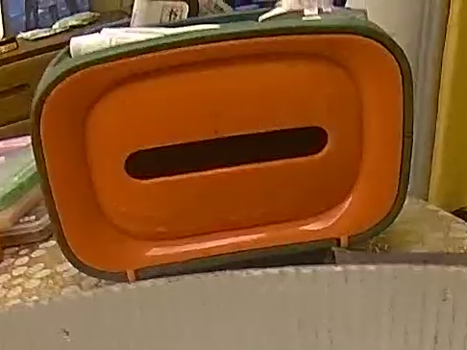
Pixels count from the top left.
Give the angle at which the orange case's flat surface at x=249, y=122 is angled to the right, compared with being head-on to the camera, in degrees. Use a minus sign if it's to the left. 8
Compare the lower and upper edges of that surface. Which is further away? The lower edge.
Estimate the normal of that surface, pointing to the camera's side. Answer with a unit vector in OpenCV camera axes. x=0.12, y=0.33, z=-0.94
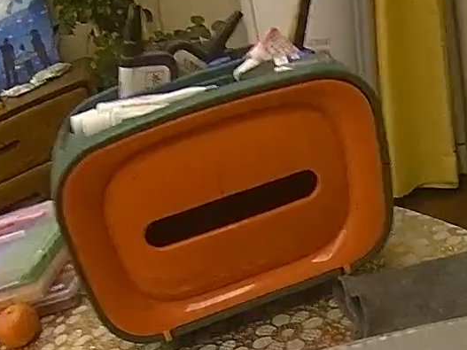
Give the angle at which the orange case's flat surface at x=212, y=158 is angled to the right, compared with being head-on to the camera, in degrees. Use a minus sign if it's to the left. 12
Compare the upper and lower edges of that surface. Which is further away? The lower edge.
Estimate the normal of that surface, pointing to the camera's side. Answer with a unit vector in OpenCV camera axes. x=0.22, y=0.30, z=-0.93
